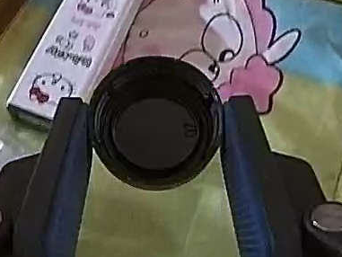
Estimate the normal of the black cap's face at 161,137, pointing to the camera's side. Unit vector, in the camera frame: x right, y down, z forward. (-0.15, -0.13, -0.98)
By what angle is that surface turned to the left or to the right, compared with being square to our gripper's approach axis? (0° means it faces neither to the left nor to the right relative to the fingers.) 13 deg to the left
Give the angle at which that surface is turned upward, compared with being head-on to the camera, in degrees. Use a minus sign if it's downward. 6
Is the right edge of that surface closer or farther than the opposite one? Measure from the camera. closer
